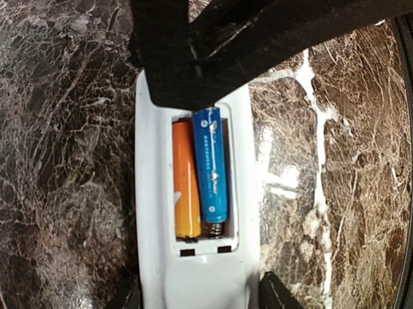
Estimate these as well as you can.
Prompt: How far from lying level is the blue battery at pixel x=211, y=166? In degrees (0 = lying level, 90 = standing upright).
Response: 9 degrees

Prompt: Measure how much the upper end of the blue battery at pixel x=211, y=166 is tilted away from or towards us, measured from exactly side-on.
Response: 0 degrees

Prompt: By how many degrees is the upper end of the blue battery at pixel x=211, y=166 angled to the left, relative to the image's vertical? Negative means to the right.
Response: 3

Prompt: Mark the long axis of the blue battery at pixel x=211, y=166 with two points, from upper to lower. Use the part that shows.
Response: x=208, y=108 and x=214, y=223

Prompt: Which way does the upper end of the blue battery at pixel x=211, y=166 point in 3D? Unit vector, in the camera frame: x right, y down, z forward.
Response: x=-0.06, y=-1.00, z=0.04

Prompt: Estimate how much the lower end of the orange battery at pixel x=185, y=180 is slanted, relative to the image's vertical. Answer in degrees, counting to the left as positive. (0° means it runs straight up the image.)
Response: -3

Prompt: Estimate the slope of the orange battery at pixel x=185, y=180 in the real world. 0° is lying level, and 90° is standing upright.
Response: 2 degrees

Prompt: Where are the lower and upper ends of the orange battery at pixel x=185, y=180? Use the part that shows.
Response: x=189, y=238 and x=182, y=121

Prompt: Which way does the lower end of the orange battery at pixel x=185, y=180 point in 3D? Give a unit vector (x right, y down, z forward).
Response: x=0.07, y=0.98, z=-0.16

